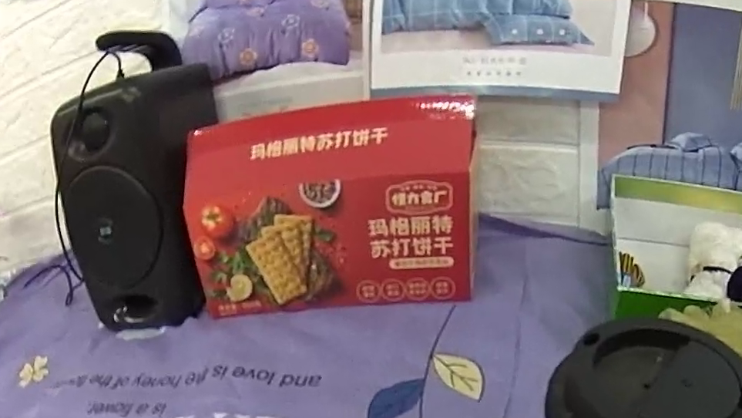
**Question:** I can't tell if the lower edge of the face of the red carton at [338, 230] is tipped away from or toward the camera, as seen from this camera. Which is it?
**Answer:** Away from the camera

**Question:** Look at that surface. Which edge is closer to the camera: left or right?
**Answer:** The right edge

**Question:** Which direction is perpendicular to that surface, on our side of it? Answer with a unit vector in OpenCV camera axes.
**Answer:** x=-0.20, y=0.34, z=-0.92

